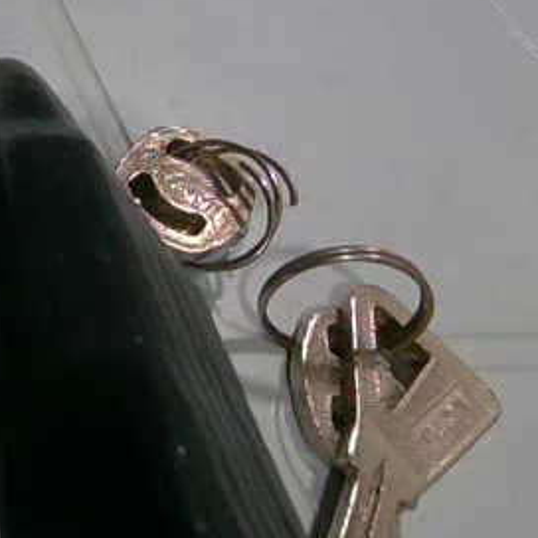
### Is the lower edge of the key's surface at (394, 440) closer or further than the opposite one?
closer

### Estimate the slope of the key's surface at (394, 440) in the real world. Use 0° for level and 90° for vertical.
11 degrees

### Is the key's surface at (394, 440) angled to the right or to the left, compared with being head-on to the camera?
right

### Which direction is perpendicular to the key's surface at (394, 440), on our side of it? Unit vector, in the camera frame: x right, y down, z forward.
(0.34, -0.54, -0.77)

